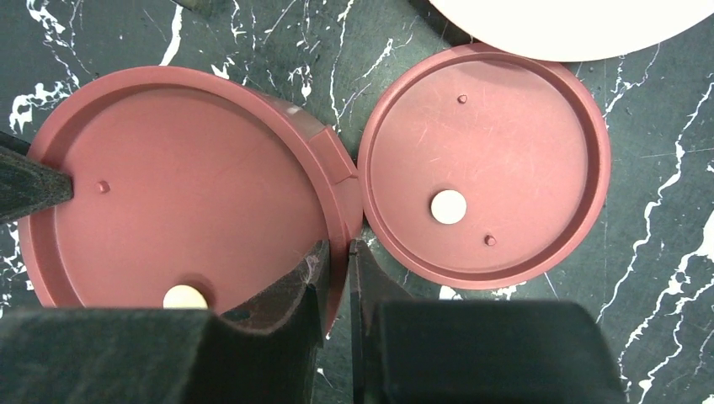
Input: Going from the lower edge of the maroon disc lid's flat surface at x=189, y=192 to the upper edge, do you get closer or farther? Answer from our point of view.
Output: Closer
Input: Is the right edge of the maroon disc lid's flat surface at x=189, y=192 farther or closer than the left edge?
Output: Closer
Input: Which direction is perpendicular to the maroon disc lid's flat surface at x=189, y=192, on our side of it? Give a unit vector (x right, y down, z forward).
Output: x=-0.14, y=0.18, z=-0.97
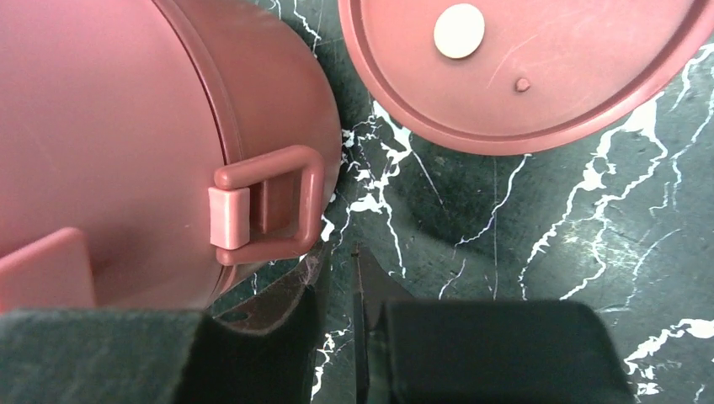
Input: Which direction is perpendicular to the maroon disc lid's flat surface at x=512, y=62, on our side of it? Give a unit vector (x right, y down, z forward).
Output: x=-0.39, y=0.22, z=-0.89
